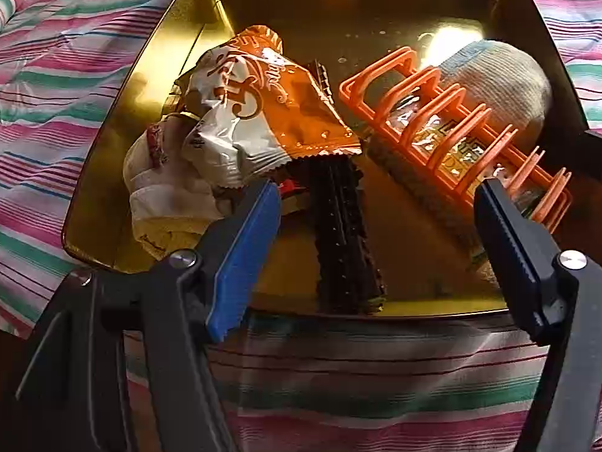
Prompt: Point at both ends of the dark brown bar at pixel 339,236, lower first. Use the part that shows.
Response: 353,317 and 326,153

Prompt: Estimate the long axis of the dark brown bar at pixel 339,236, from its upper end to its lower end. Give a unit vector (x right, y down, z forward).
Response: (0.08, 0.90, -0.44)

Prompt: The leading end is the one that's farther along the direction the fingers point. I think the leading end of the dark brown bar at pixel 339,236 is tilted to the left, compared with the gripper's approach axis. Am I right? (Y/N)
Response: Y

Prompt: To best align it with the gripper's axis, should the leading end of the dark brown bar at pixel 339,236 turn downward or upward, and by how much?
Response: Turn it down by 28°.

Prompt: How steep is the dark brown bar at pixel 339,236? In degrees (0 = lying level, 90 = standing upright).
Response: 5°.

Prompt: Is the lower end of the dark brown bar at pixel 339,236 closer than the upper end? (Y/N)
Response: Y

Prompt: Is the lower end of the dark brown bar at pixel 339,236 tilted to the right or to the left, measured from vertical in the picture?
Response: Right.

